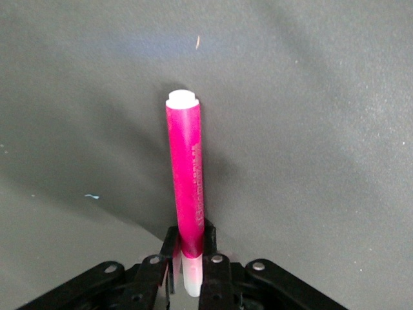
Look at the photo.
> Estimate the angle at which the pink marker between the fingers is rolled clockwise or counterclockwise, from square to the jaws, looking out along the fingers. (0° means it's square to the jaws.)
0°
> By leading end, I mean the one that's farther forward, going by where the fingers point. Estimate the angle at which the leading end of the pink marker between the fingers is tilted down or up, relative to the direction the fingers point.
Down by 67°
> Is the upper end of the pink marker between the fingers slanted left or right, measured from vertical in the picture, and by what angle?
Left by 4°
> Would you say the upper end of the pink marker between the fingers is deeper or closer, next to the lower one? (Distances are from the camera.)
Closer
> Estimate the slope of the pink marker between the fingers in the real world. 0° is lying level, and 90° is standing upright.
3°
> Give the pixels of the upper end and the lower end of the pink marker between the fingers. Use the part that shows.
(181, 89) and (196, 296)
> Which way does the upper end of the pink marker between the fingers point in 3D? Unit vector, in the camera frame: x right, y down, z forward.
[-0.03, -0.89, -0.46]
